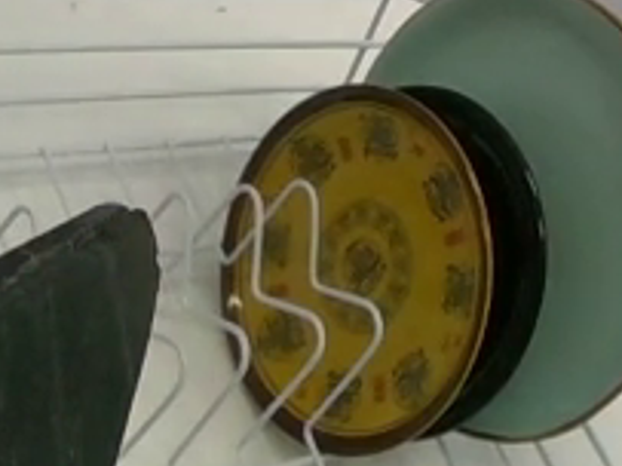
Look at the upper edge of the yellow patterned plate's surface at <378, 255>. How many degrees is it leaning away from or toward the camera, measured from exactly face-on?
Away from the camera by 2°

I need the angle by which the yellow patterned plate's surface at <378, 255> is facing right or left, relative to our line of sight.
Left by 39°

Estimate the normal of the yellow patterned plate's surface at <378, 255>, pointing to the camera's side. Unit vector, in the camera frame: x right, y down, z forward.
(-0.67, -0.04, -0.74)

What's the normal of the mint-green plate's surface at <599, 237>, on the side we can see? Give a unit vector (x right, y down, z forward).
(-0.65, 0.02, -0.76)

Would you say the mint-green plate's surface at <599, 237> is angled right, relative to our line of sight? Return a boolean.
False

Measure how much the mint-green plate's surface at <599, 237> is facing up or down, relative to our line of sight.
Down by 2°

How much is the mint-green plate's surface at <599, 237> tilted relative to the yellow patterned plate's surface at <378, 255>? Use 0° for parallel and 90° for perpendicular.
4°

